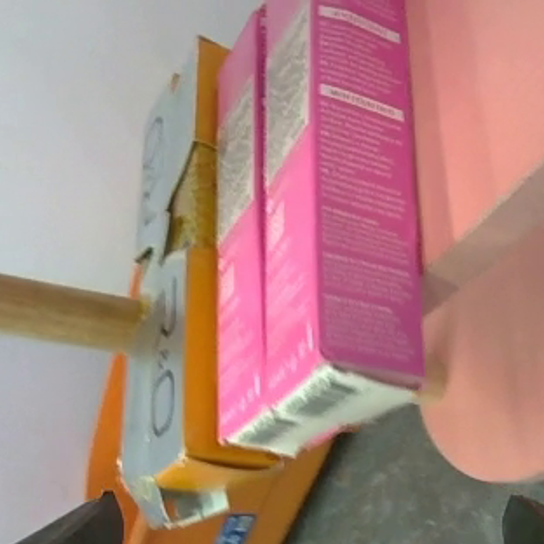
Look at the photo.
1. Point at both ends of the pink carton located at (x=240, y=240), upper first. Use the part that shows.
(x=239, y=9) and (x=241, y=442)
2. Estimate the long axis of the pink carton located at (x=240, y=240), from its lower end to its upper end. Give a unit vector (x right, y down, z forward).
[-0.01, -0.86, 0.51]
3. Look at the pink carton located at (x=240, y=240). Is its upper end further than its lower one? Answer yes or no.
yes
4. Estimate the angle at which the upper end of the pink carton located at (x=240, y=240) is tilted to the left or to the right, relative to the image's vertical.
0°
